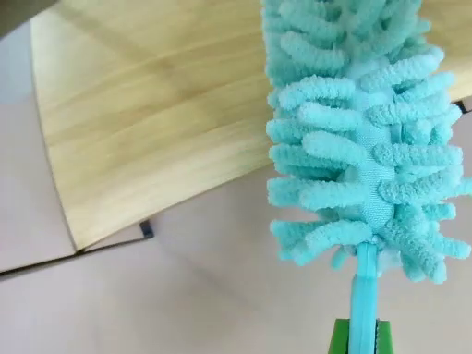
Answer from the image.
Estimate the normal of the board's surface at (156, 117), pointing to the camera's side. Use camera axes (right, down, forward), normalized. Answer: x=0.11, y=-0.01, z=-0.99
